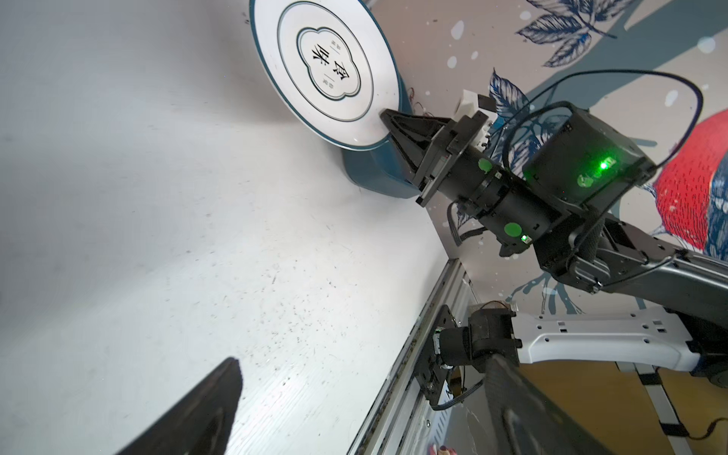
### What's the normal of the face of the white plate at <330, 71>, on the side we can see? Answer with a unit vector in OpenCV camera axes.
(0.64, -0.11, -0.76)

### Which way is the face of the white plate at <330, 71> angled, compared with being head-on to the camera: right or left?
Right

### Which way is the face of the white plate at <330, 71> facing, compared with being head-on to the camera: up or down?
Up

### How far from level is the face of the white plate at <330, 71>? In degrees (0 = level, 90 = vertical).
17°

